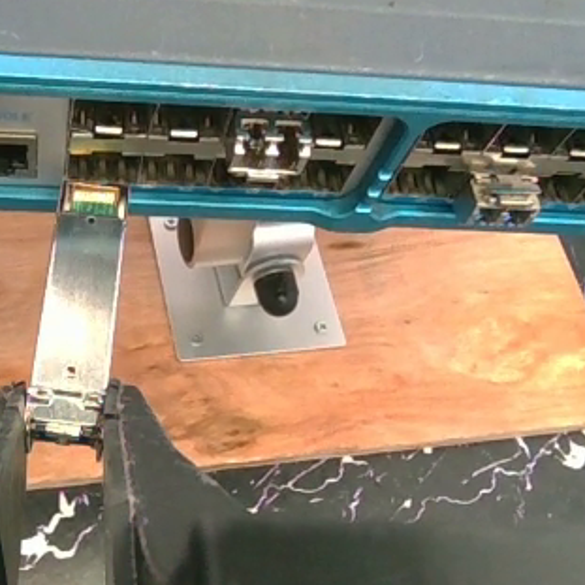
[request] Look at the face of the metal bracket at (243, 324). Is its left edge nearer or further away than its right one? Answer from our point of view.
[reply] Nearer.
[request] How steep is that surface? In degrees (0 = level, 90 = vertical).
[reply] 1 degree.
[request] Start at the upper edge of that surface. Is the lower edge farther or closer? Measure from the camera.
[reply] Closer.
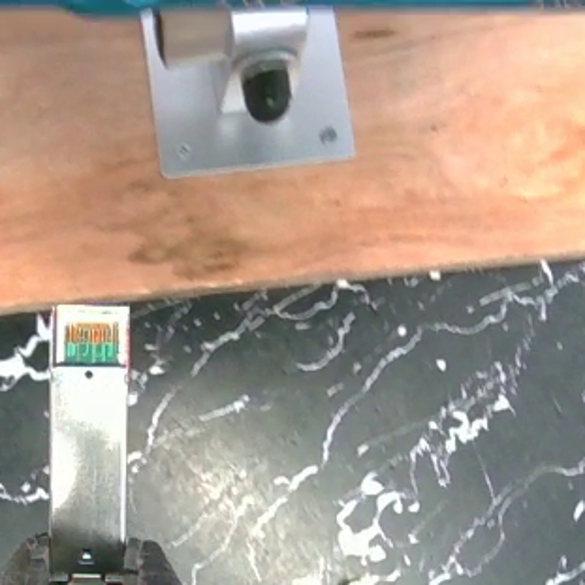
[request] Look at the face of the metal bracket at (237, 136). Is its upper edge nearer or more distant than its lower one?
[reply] More distant.
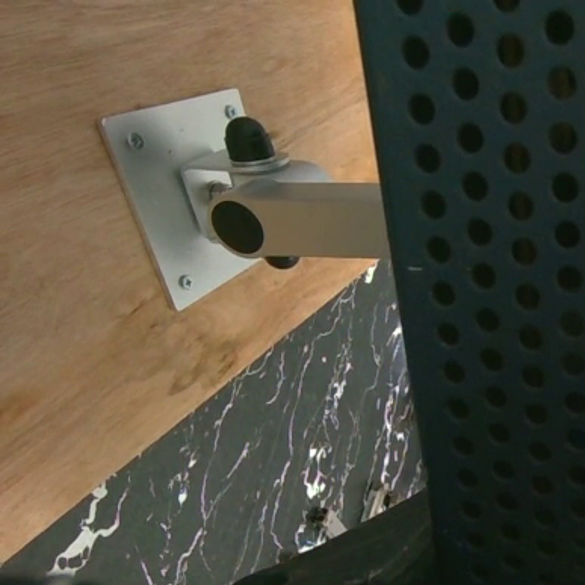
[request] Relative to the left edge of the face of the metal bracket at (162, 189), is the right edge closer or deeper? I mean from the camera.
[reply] Deeper.
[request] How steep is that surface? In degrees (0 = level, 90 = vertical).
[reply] 3 degrees.
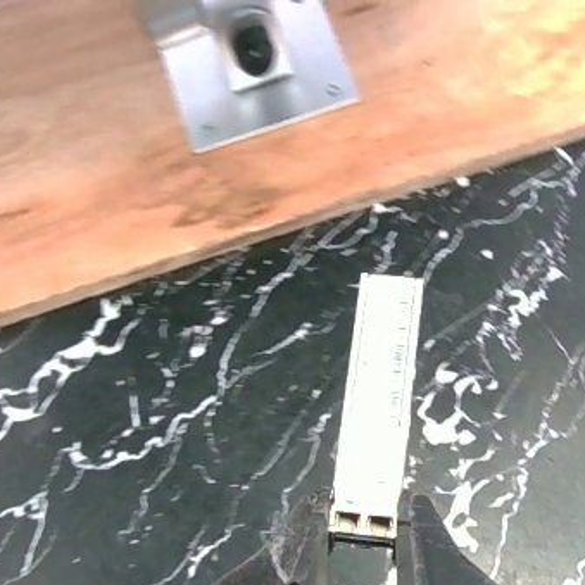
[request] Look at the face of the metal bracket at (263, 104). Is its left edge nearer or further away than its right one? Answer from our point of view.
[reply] Further away.
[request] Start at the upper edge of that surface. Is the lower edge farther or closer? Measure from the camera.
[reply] Closer.
